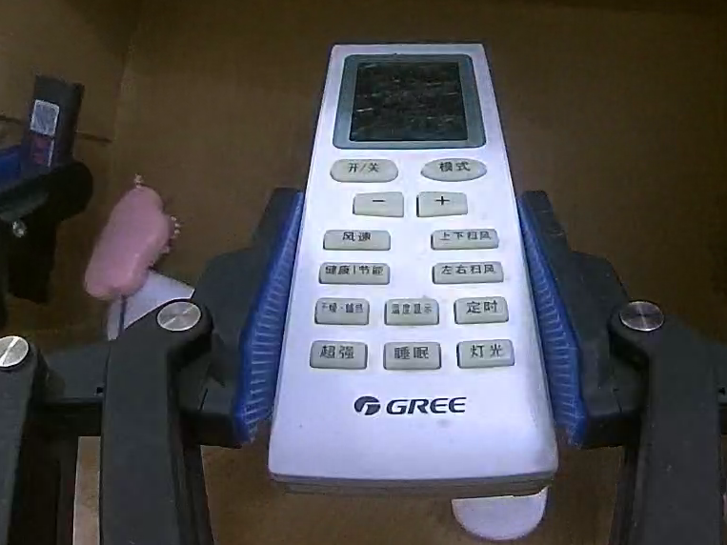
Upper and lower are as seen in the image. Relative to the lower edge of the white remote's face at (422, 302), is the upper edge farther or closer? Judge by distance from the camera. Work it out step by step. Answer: Normal (right, down, forward): x=-0.07, y=-0.59, z=-0.81
Result: Farther.
